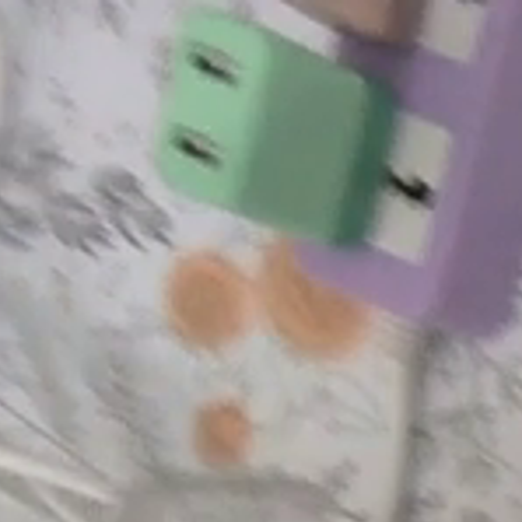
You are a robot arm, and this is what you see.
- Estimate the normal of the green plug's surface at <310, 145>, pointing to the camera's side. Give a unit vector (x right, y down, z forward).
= [0.63, 0.27, -0.73]
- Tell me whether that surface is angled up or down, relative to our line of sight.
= down
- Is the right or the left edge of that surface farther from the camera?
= the right edge
